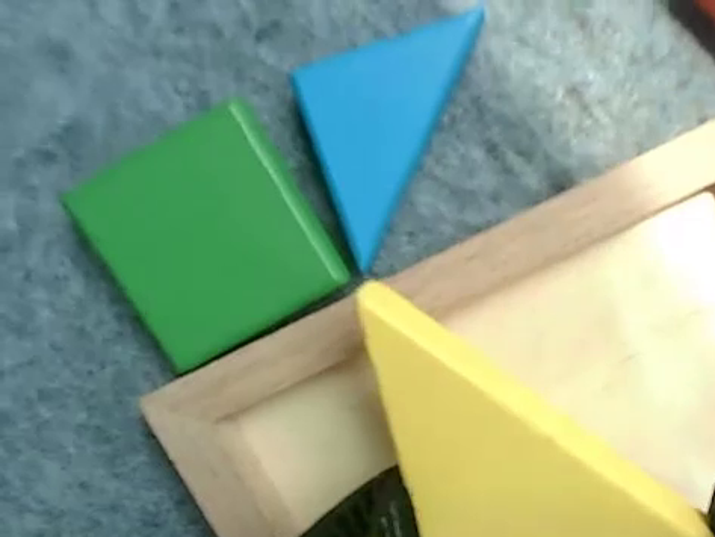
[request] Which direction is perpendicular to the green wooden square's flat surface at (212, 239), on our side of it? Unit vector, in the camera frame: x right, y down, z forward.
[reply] [-0.16, 0.08, -0.98]
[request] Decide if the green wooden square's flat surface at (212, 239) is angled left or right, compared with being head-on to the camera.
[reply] left
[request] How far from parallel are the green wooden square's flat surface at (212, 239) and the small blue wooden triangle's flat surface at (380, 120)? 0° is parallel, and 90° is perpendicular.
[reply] 1 deg
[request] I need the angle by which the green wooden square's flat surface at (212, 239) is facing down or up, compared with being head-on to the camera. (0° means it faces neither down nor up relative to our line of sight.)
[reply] down by 3 deg
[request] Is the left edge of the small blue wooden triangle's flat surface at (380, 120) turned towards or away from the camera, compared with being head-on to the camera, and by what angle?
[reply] away from the camera by 7 deg
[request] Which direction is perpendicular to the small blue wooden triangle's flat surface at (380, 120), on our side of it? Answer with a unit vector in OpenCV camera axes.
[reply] [-0.15, 0.06, -0.99]
